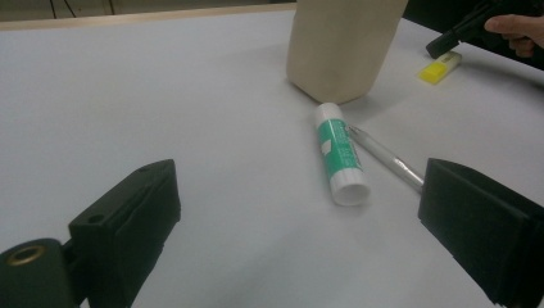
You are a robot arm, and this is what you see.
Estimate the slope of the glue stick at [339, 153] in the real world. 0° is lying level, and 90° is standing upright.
1°
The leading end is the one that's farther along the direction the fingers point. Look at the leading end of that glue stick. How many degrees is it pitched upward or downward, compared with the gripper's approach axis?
Upward by 27°
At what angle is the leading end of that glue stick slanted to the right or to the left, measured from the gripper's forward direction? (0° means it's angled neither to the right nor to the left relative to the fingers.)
To the left by 2°
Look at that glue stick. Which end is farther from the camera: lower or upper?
The upper end
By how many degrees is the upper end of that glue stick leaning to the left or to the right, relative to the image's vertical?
To the left by 16°
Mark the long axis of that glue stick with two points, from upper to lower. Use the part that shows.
[324, 103] and [353, 205]
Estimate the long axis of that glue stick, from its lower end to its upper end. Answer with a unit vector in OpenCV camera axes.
[-0.03, -0.71, 0.71]
